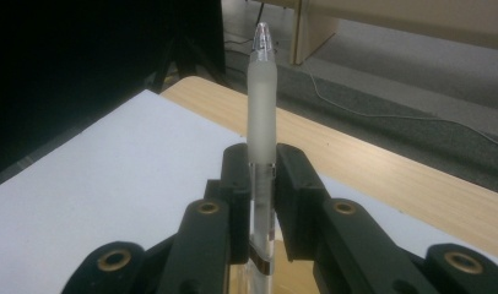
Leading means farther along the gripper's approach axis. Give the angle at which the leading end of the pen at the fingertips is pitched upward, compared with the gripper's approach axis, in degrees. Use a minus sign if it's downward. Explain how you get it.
Ends: upper 261,22; lower 261,293
Axis, lower to upper (right, down, forward): (0.00, -1.00, 0.00)
Fingers: (-0.05, -0.29, 0.95)
Result: 73
